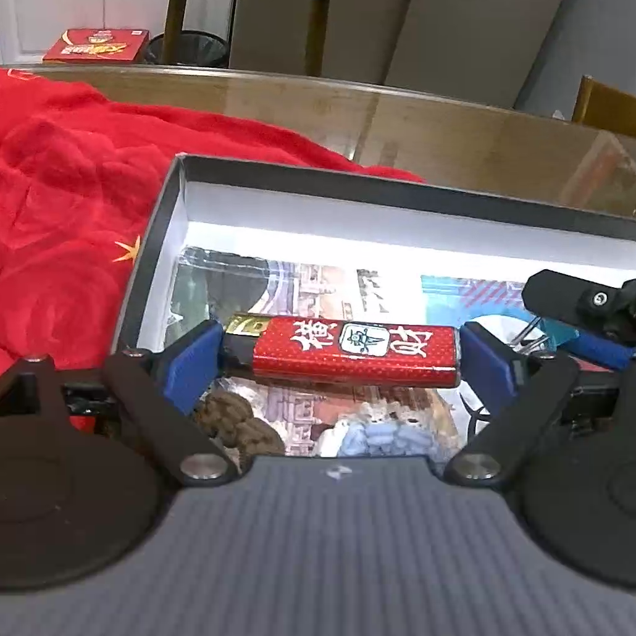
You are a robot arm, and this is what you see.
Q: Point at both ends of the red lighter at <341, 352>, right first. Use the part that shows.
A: <460, 358> and <223, 340>
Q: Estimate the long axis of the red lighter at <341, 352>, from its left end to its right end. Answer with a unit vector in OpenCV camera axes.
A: [0.99, 0.07, -0.12]
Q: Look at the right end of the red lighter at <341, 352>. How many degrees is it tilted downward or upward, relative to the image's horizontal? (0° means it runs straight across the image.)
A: 4° down.
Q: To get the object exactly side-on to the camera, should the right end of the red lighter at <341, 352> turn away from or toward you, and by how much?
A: Turn it 4° away from me.
